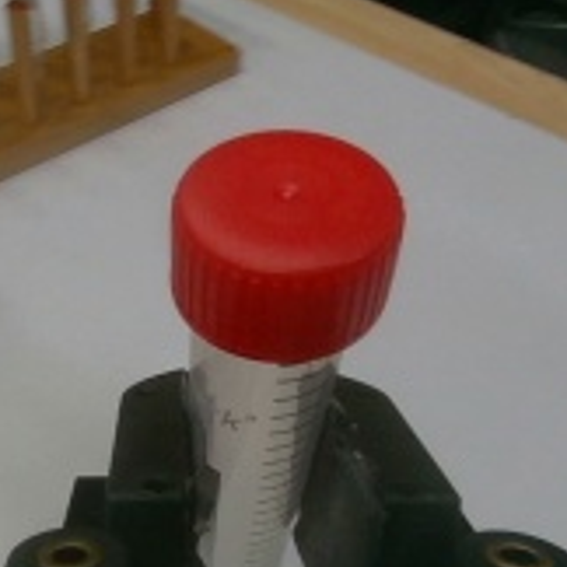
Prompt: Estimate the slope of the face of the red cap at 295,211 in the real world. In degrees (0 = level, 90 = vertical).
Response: 6°

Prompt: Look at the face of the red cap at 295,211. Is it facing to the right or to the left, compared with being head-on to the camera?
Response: right

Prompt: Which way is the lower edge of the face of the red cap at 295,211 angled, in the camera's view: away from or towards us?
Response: towards

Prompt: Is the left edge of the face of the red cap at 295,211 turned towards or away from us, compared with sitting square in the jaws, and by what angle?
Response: 0°

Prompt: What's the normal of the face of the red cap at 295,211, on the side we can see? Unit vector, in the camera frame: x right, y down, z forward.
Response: (0.12, -0.64, -0.75)

